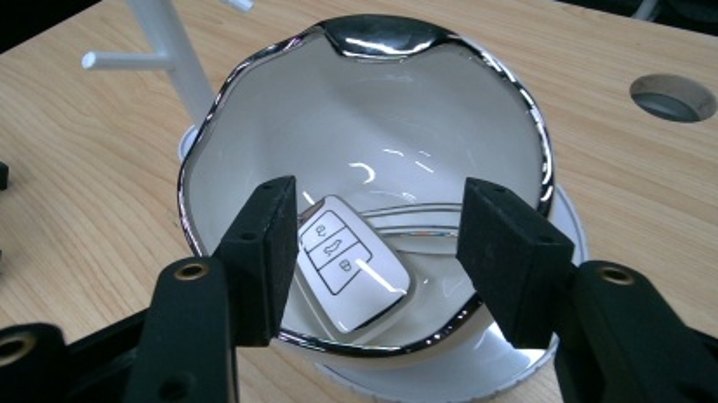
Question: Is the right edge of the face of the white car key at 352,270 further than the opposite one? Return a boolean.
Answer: false

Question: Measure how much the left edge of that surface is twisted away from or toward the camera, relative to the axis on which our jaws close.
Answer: 12° away

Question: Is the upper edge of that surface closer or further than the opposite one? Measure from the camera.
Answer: further

